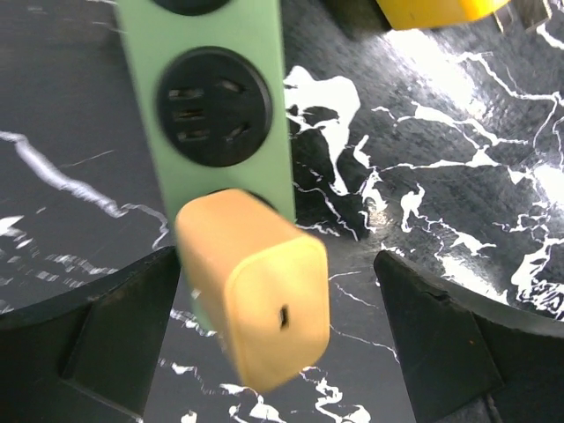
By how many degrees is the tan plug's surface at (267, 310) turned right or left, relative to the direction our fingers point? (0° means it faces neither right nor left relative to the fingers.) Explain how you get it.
Normal (right, down, forward): x=0.48, y=0.31, z=-0.82
Fingers: x=0.01, y=-0.76, z=0.66
Result: 32 degrees right

